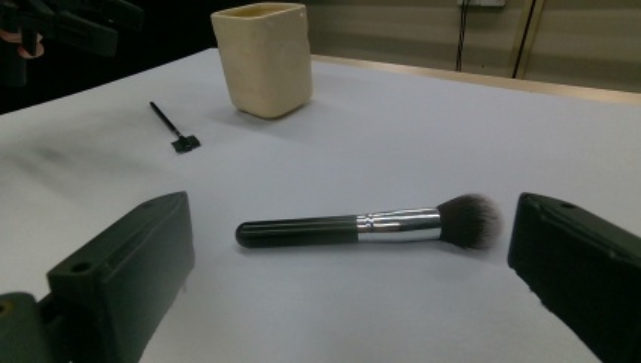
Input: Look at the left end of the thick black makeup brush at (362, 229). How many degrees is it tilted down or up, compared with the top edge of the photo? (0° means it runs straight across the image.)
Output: 3 deg down
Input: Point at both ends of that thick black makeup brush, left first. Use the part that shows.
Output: (236, 236) and (500, 220)
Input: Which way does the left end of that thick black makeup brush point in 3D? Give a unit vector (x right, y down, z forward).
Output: x=-0.99, y=0.07, z=0.10
